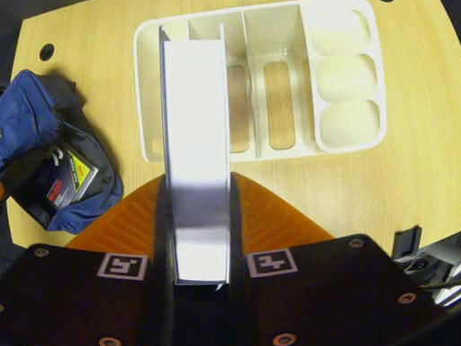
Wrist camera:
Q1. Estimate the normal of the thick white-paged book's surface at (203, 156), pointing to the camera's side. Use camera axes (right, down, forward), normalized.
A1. [0.13, 0.32, -0.94]

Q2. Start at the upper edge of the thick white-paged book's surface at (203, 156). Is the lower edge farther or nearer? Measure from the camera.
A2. Farther

